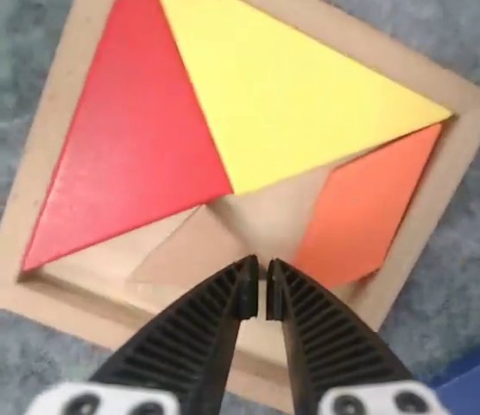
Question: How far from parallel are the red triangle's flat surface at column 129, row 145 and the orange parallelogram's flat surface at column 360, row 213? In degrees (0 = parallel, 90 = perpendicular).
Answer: 4°.

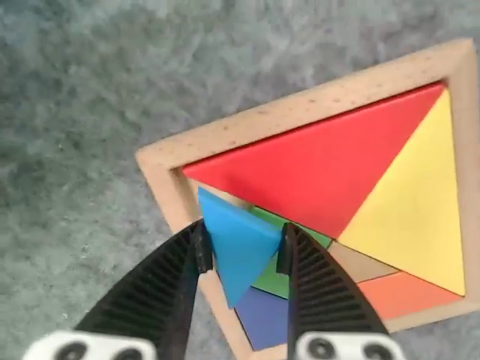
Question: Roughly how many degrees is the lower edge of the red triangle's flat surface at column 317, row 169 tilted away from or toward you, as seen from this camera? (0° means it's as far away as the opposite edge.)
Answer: Away from me by 23°.

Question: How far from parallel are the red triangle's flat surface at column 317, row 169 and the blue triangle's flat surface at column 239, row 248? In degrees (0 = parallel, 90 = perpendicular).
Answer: 6°.

